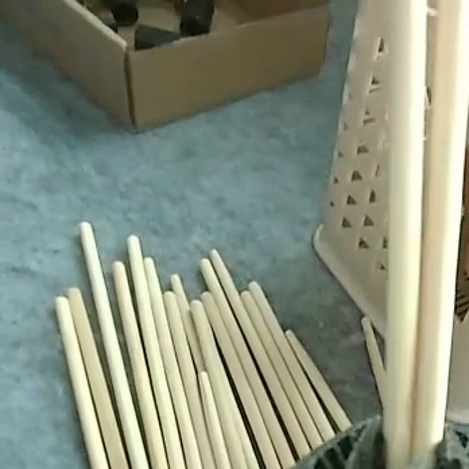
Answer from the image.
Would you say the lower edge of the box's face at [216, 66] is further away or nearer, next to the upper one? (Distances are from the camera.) further away
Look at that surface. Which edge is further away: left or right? right
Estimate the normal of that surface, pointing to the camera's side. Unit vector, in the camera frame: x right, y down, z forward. x=0.63, y=0.61, z=-0.49
